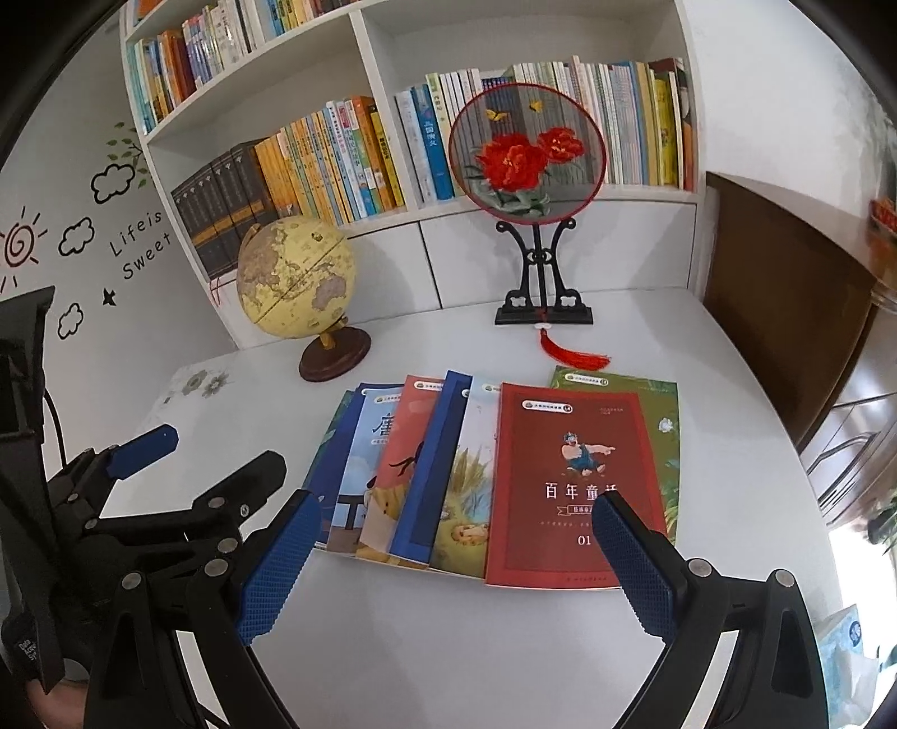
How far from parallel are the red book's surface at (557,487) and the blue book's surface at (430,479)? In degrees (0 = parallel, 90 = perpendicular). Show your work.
Normal (right, down, forward): x=-0.06, y=-0.75, z=-0.66
Other normal: x=0.00, y=-0.74, z=-0.67
Result: 4°
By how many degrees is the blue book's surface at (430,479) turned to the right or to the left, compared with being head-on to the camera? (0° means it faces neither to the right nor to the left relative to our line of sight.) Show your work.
Normal (right, down, forward): x=0.00, y=-0.74, z=-0.67
Result: 3° left
